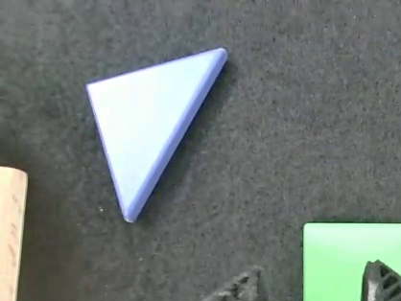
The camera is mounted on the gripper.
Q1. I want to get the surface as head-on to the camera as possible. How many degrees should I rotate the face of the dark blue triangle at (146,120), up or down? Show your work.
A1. Normal (right, down, forward): (-0.17, -0.22, -0.96)
Result: turn it 16° down

